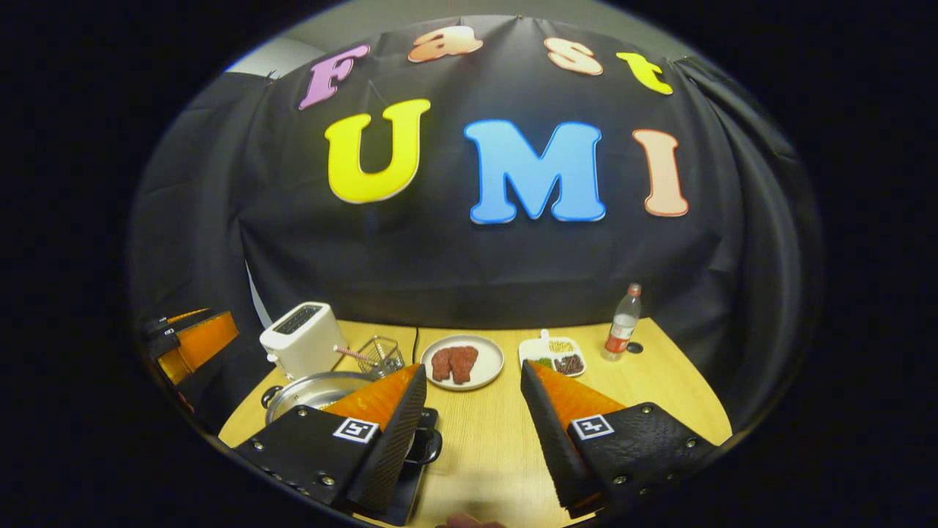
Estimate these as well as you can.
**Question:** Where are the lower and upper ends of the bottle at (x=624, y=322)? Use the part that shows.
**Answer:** (x=609, y=360) and (x=635, y=283)

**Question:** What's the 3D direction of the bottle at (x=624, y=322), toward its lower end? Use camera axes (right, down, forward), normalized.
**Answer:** [-0.08, 0.98, 0.17]

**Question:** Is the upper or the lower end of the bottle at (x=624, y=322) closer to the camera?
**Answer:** upper

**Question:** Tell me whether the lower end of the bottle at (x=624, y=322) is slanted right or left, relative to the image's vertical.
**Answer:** left

